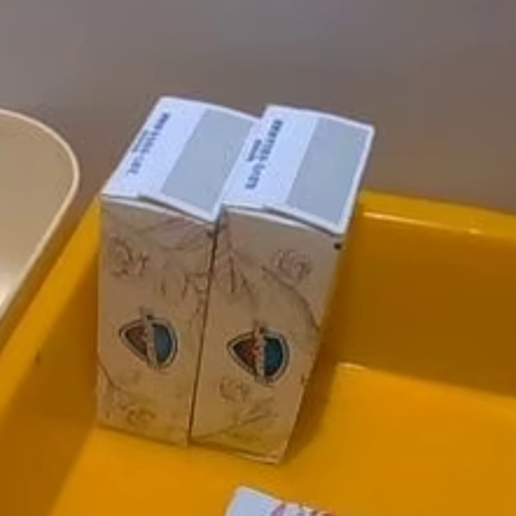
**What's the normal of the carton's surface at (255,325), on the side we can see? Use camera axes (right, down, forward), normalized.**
(-0.23, 0.55, -0.80)

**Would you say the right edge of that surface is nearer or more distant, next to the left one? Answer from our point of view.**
nearer

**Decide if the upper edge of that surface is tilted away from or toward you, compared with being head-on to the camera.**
toward

